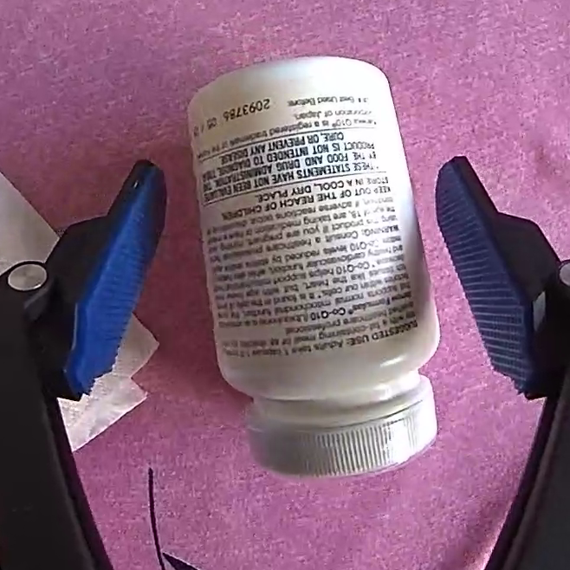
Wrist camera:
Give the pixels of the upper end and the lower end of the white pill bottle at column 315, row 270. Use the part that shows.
column 290, row 59 and column 340, row 476
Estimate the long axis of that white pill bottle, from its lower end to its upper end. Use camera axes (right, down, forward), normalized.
[-0.11, -0.99, -0.06]
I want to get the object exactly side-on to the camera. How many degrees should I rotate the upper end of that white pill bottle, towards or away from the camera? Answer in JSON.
{"turn": "away", "degrees": 3}
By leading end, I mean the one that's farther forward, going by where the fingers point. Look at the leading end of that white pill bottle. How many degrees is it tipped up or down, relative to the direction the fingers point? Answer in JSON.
{"direction": "up", "degrees": 53}
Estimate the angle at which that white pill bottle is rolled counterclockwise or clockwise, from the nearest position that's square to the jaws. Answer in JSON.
{"direction": "counterclockwise", "degrees": 8}
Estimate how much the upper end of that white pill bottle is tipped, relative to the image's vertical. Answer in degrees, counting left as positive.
7
